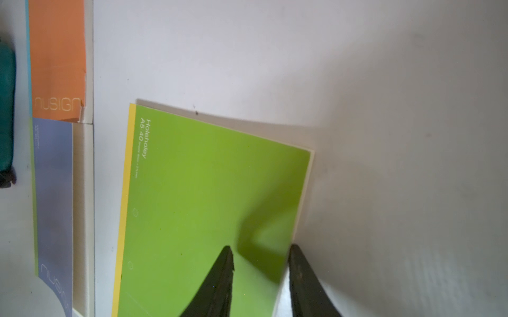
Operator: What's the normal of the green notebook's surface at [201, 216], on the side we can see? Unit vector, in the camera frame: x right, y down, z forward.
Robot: x=-0.40, y=0.07, z=-0.91
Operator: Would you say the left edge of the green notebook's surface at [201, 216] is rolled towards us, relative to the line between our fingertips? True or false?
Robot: false
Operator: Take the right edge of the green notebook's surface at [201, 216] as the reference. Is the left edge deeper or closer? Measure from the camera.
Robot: deeper
